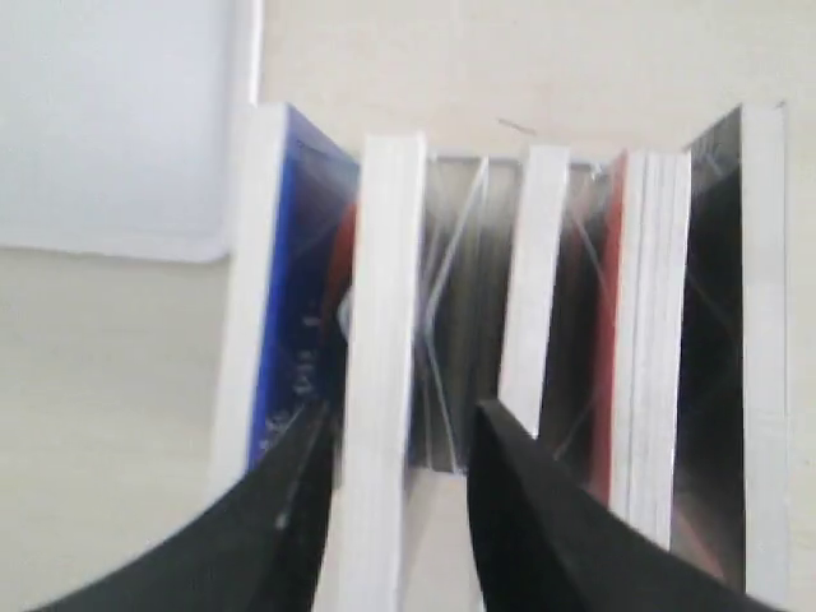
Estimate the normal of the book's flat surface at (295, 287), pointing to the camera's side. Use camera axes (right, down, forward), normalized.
(0.96, 0.13, -0.23)
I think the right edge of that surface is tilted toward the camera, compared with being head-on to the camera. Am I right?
Nope
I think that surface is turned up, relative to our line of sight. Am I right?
Nope
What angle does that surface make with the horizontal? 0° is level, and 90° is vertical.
85 deg
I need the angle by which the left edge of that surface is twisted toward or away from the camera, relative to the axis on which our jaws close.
74 deg toward
